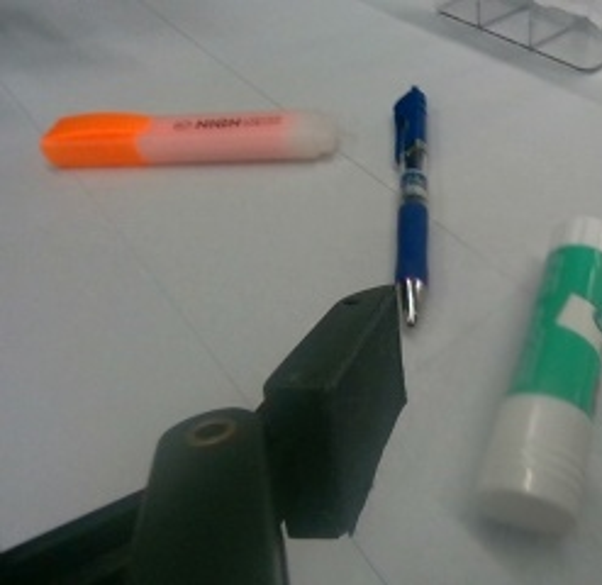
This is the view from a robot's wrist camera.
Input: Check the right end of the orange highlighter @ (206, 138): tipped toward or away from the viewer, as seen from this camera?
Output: toward the viewer
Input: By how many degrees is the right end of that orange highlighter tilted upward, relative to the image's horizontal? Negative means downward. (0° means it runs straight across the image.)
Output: 1
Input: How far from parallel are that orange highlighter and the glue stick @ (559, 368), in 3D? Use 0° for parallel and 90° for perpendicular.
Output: 72°
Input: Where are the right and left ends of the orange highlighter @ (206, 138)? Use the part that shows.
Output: (337, 136) and (39, 140)
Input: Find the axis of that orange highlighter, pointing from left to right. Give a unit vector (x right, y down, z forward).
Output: [0.95, -0.03, -0.32]
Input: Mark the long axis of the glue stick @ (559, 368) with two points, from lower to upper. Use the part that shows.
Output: (521, 528) and (595, 218)
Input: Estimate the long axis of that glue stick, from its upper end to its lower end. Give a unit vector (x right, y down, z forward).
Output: [-0.47, 0.73, -0.49]
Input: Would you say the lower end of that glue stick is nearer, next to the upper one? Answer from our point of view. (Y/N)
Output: Y
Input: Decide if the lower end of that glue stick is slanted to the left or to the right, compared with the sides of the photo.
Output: to the left
